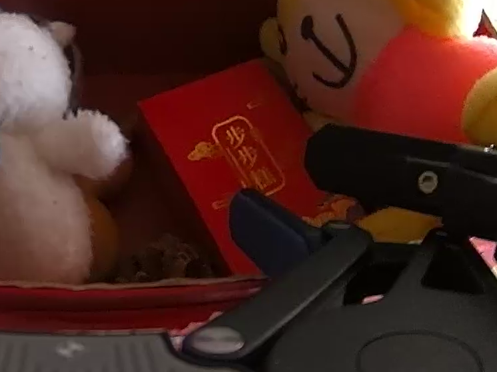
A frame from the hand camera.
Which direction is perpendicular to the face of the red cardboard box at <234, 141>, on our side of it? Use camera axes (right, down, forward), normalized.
x=0.24, y=-0.45, z=-0.86

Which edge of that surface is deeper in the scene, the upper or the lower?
the upper edge

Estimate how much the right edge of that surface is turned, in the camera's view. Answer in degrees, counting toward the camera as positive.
-14

